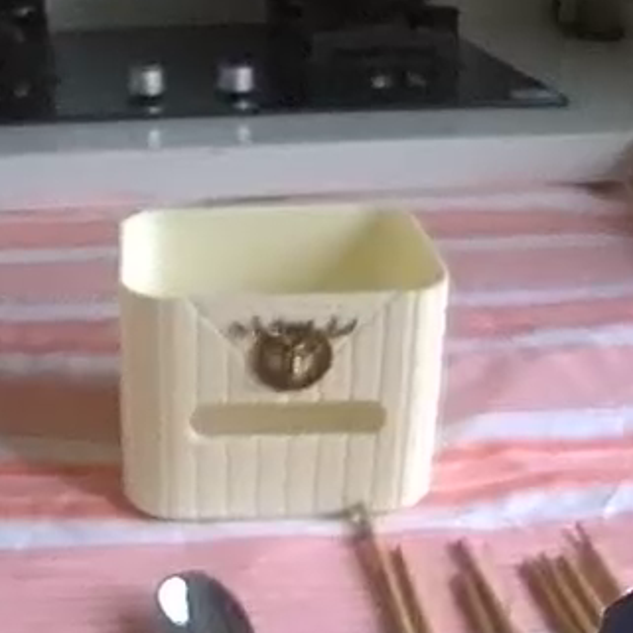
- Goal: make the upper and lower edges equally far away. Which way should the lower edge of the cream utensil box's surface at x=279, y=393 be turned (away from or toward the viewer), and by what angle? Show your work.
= Normal (right, down, forward): [0.14, 0.41, -0.90]
Result: turn it 28° toward the viewer
